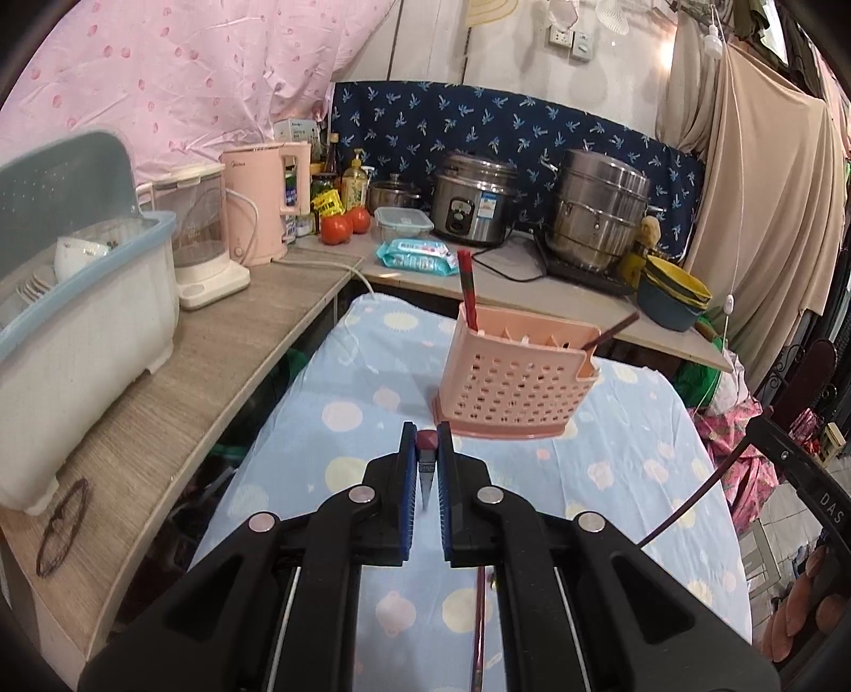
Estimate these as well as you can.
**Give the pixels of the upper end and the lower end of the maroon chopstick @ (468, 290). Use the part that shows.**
(463, 249) and (473, 332)

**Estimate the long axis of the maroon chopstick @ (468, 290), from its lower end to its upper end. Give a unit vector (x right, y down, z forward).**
x=-0.17, y=-0.76, z=-0.63

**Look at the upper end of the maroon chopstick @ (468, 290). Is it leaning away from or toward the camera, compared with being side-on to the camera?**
Toward

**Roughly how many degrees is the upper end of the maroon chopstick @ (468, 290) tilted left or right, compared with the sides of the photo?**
Left by 7 degrees

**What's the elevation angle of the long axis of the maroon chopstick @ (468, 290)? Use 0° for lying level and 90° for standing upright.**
71 degrees

